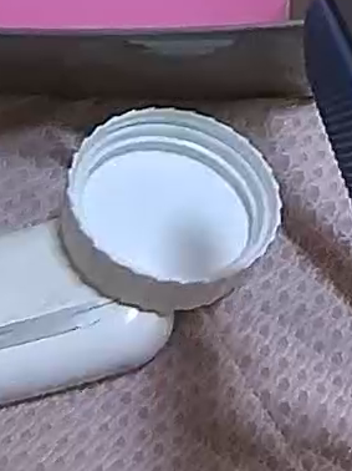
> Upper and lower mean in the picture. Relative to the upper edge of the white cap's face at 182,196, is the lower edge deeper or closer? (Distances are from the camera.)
closer
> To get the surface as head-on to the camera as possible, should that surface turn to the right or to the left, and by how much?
turn it left by 18°
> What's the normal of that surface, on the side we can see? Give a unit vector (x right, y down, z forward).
(0.27, -0.46, -0.85)
